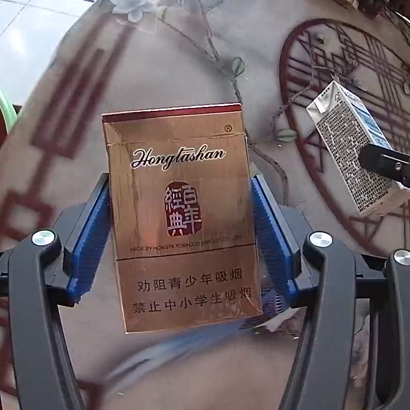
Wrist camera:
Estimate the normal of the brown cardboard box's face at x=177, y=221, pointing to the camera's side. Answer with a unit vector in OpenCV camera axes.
x=0.20, y=0.08, z=-0.98
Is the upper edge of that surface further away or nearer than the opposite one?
nearer
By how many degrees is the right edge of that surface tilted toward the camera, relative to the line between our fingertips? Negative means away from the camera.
-7
